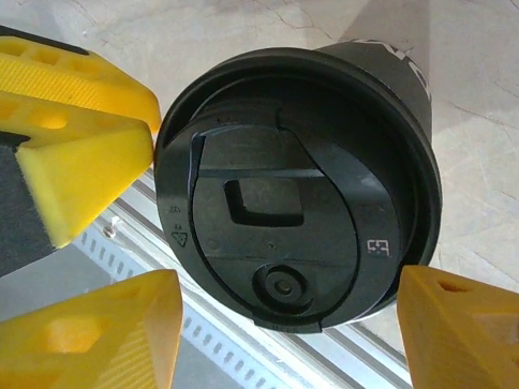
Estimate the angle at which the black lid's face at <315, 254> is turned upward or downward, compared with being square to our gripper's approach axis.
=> 0 degrees
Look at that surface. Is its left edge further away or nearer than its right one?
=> Further away
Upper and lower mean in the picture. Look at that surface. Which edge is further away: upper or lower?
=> The lower edge
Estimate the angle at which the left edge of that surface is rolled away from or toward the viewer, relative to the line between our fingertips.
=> Away from the viewer by 18 degrees
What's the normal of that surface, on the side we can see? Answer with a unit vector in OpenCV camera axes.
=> x=-0.36, y=0.54, z=-0.76
